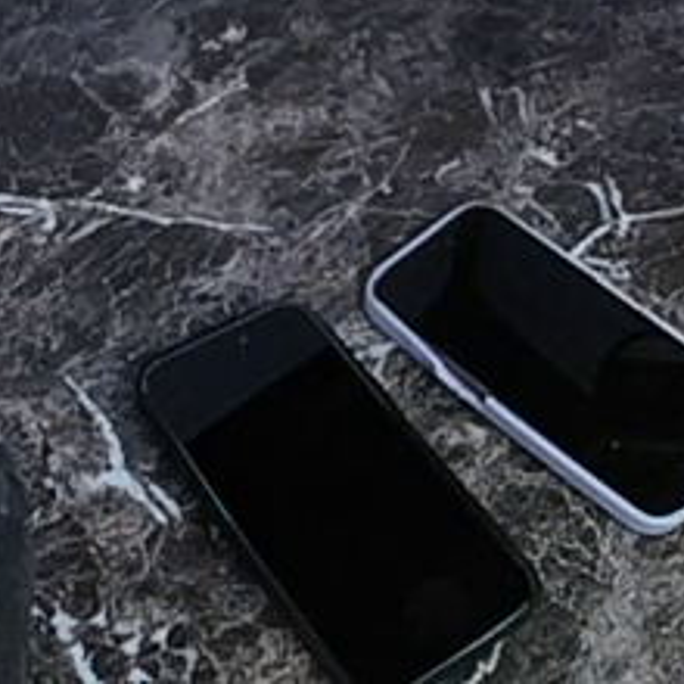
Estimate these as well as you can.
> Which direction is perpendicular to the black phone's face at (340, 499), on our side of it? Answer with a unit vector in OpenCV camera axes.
[0.09, -0.53, -0.84]
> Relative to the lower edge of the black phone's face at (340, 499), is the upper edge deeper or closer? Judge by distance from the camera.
deeper
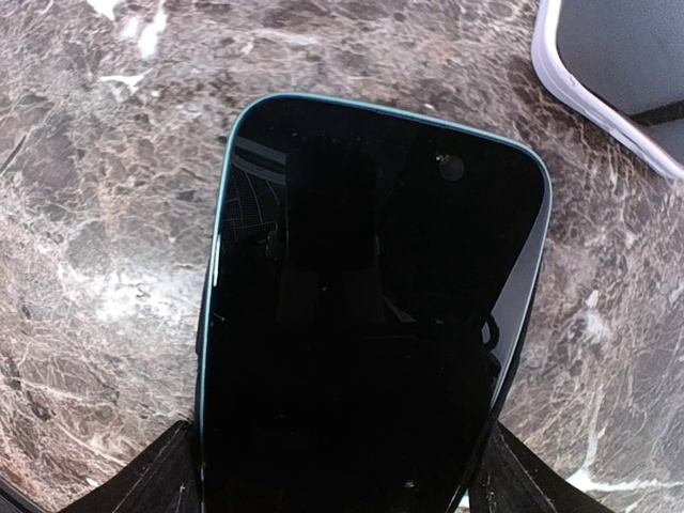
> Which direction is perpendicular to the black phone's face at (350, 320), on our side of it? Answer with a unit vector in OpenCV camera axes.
[0.06, 0.07, -1.00]
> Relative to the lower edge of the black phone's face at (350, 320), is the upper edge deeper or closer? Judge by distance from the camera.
closer
